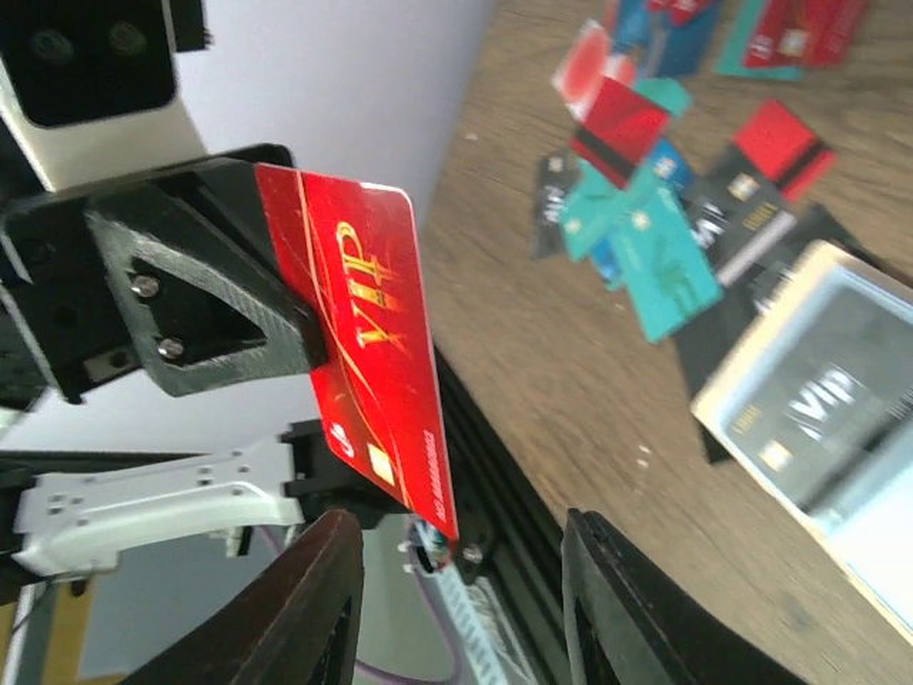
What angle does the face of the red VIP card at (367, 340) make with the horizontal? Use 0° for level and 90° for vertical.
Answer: 33°
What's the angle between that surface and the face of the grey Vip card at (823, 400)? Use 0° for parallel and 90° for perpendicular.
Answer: 30°
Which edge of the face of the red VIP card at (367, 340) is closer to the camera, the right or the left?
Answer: right
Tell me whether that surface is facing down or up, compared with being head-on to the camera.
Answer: down
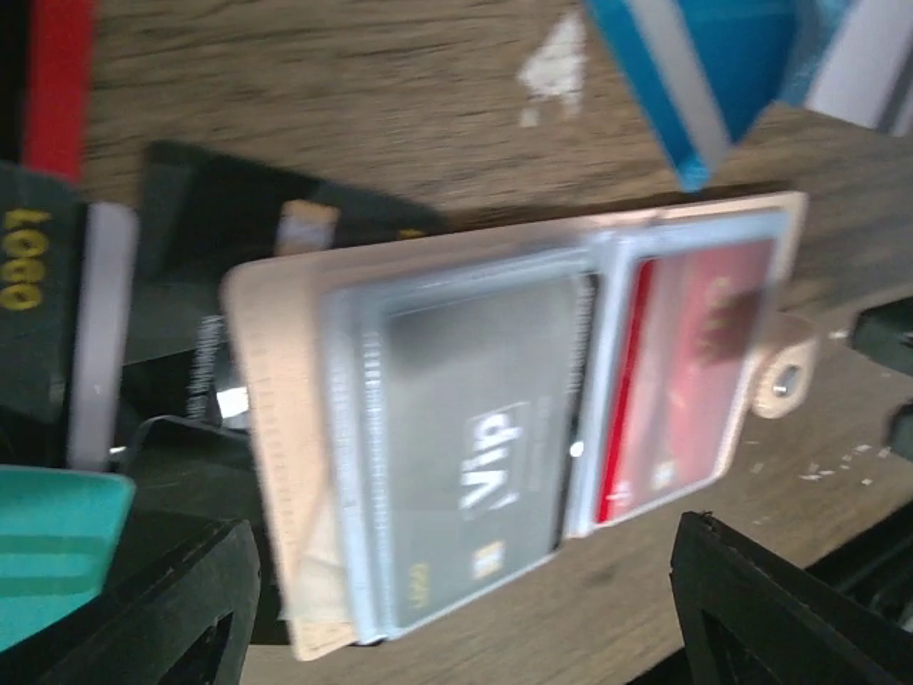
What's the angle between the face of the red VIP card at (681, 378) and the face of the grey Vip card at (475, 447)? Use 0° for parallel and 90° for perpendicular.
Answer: 2°
